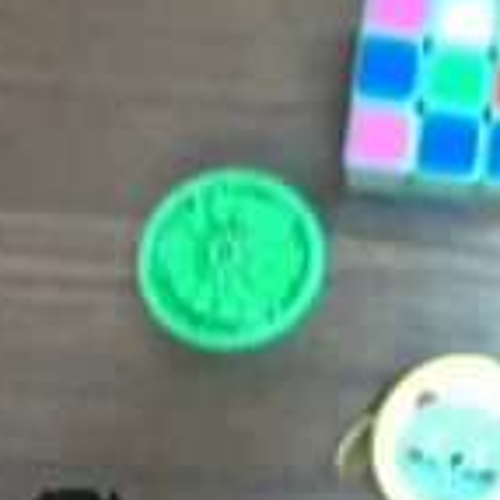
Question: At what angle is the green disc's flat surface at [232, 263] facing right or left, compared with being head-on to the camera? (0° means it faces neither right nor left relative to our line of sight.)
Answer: Left by 6 degrees.

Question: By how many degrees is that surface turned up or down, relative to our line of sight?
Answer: Up by 7 degrees.

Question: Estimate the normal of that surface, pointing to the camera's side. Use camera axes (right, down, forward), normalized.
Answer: x=-0.08, y=-0.13, z=-0.99

